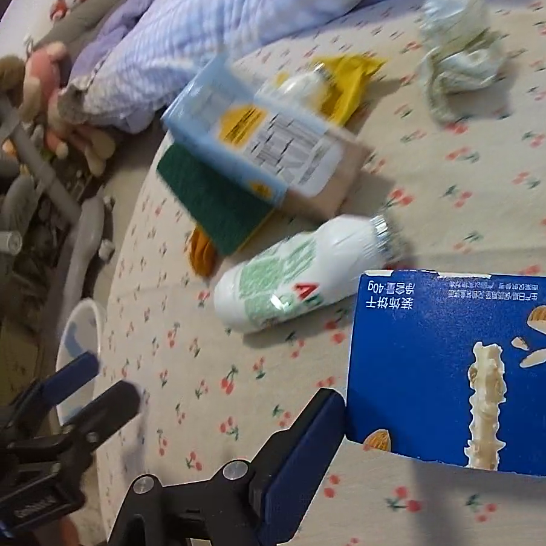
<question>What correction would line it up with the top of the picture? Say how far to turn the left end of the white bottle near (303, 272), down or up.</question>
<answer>Turn it up by 28°</answer>
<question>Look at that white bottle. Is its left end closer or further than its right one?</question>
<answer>Further</answer>
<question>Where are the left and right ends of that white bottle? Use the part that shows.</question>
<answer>(218, 319) and (392, 228)</answer>
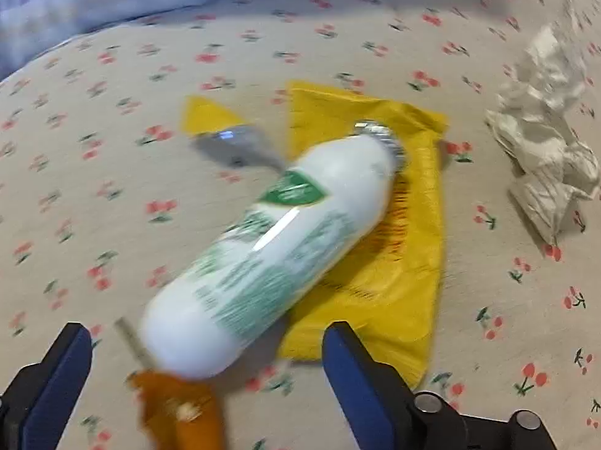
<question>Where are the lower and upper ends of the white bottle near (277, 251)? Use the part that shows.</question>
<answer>(157, 365) and (390, 131)</answer>
